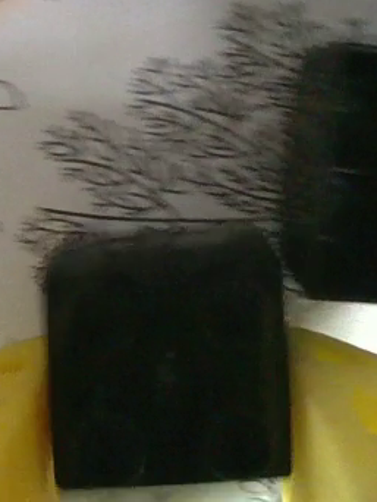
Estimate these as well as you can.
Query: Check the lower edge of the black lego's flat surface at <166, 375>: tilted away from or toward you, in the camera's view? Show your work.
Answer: Normal (right, down, forward): (0.03, 0.11, -0.99)
Result: Away.
